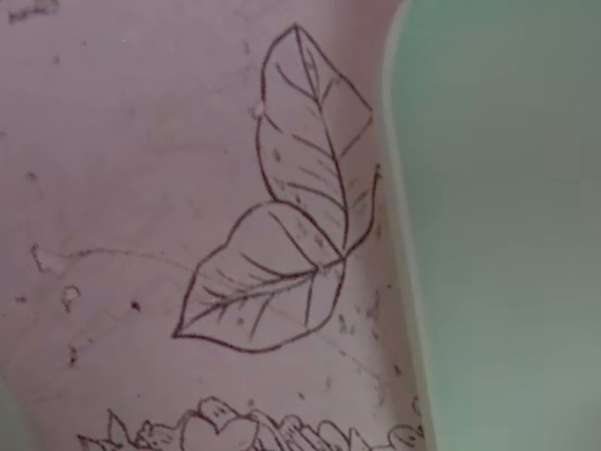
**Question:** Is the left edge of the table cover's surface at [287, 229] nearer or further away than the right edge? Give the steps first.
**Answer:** Normal (right, down, forward): x=0.21, y=-0.31, z=-0.93
Result: Nearer.

